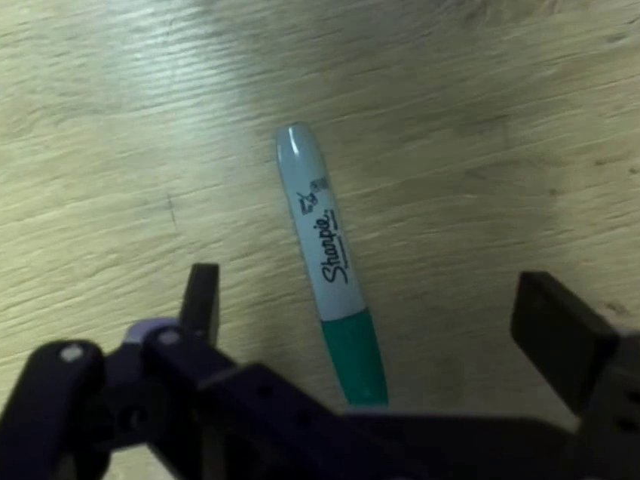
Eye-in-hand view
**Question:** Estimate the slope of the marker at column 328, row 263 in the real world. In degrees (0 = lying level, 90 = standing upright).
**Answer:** 1°

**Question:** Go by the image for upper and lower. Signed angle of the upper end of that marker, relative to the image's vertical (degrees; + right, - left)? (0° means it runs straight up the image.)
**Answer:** -15

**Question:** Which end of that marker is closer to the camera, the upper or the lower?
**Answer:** upper

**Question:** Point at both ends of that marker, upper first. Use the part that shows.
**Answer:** column 290, row 124 and column 368, row 408

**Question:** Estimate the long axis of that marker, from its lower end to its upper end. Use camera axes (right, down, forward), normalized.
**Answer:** (-0.26, -0.95, -0.16)

